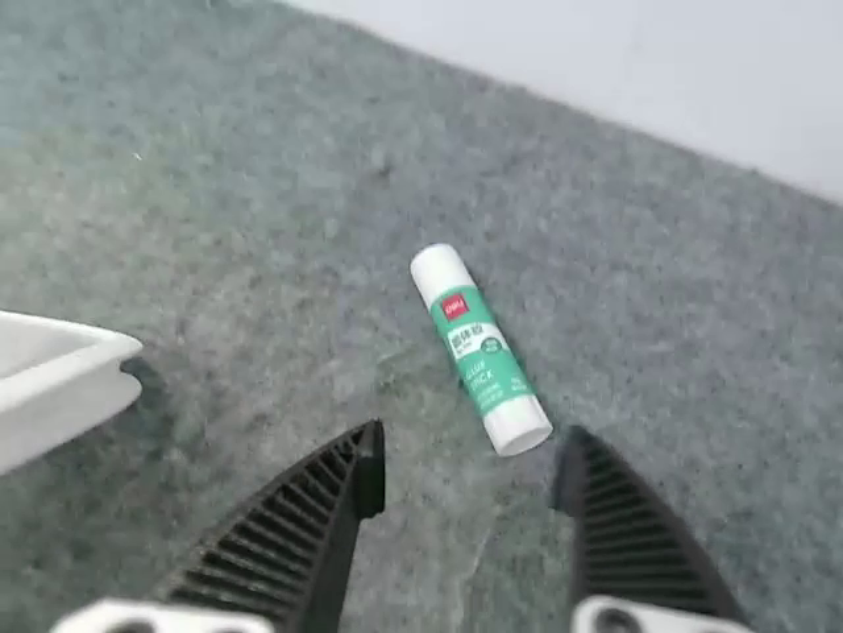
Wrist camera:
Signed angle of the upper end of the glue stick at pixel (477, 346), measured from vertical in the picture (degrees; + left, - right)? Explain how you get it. Ends: upper (425, 248); lower (530, 448)
Result: 28
